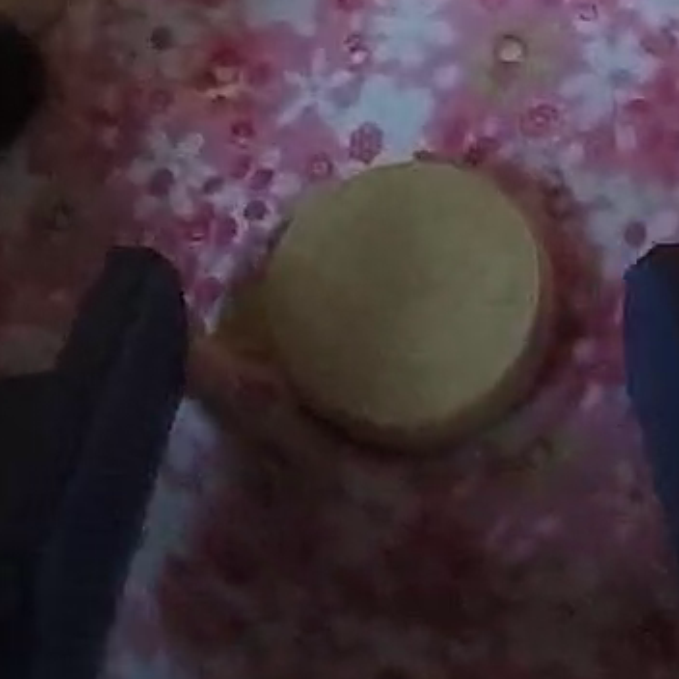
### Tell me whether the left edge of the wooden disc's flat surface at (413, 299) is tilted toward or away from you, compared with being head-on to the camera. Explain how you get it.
Normal (right, down, forward): x=-0.27, y=-0.29, z=-0.92
Result: away

